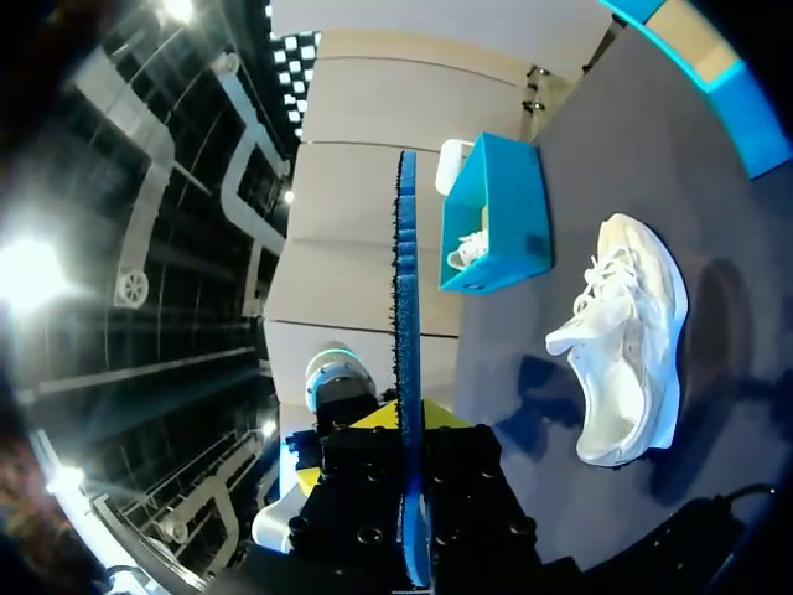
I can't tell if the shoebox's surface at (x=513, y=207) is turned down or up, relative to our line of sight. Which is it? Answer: Up
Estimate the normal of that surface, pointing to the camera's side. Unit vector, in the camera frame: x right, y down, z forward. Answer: (0.07, -0.14, -0.99)
